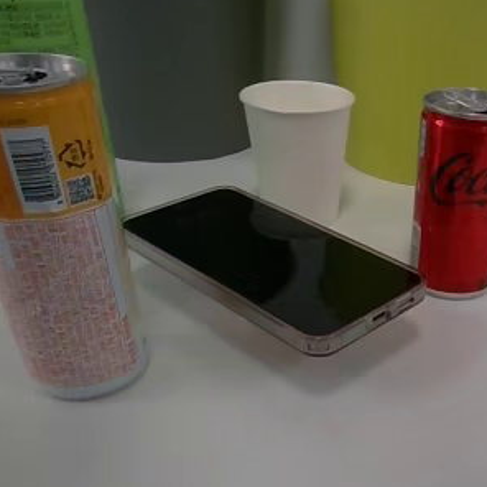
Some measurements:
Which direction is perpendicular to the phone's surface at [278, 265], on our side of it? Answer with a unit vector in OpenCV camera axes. x=-0.06, y=-0.89, z=-0.44
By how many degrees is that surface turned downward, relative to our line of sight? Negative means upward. -62
